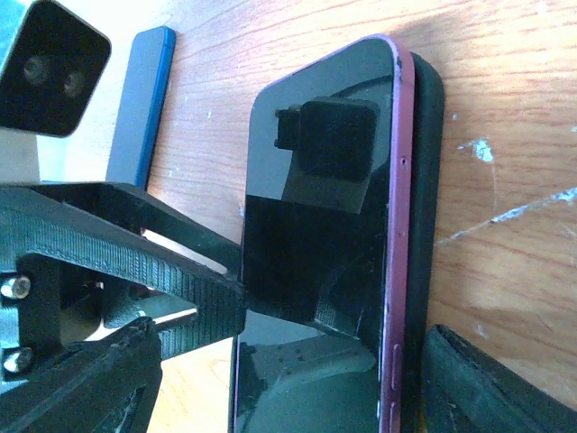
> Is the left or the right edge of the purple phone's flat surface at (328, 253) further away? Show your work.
Normal (right, down, forward): (-0.76, -0.05, -0.65)
Result: The left edge.
